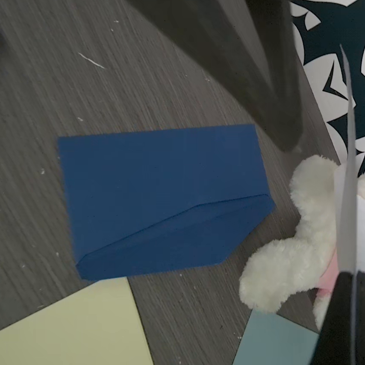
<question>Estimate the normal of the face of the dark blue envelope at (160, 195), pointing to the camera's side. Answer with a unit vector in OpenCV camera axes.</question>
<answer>x=0.39, y=-0.16, z=-0.91</answer>
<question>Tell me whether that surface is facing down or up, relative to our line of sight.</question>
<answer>up</answer>
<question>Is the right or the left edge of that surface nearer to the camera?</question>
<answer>the left edge</answer>
